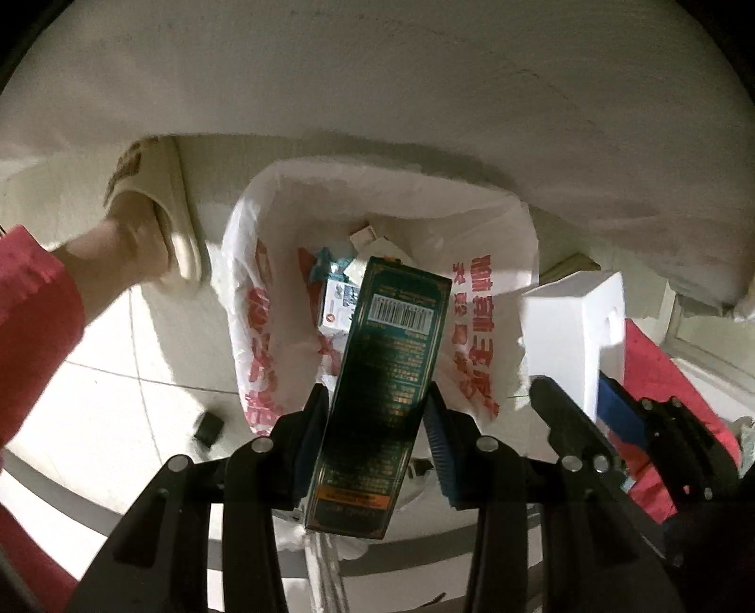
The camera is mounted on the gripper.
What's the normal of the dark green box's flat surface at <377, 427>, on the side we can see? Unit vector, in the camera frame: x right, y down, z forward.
(0.07, -0.19, -0.98)
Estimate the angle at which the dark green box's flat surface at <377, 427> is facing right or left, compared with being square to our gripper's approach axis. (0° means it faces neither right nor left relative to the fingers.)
right by 3°
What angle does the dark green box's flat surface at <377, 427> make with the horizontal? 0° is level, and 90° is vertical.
27°
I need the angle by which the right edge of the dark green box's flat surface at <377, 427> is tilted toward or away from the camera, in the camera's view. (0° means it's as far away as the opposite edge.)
away from the camera by 4°
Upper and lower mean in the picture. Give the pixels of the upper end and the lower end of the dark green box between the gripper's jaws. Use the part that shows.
<412, 266> and <342, 538>
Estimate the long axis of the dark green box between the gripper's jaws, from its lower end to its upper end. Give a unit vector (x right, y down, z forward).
(0.24, -0.95, 0.18)
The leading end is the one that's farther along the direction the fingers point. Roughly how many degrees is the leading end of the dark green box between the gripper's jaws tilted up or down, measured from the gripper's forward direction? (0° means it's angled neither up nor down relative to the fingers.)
up by 66°
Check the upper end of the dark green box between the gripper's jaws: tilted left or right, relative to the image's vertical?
right
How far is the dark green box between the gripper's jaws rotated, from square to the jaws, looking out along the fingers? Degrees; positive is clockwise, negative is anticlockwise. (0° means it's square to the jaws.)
15
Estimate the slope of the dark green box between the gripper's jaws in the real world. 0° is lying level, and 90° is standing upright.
20°
